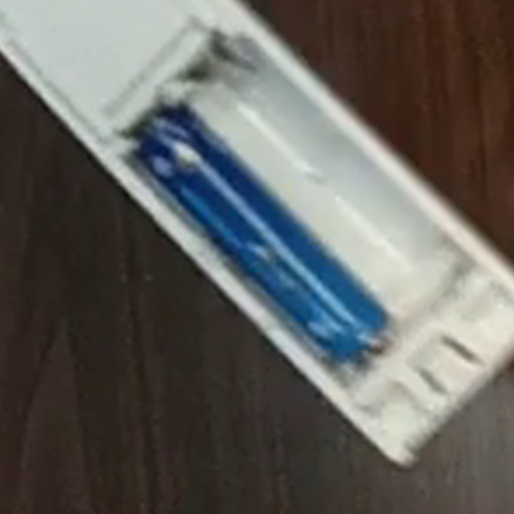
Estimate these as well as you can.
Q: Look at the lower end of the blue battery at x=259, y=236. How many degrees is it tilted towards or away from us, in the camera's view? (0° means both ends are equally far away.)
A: 7° towards
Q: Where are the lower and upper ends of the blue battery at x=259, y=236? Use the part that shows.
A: x=372, y=351 and x=148, y=120
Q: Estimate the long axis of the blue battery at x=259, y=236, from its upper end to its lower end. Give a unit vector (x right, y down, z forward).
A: [0.69, 0.72, -0.11]
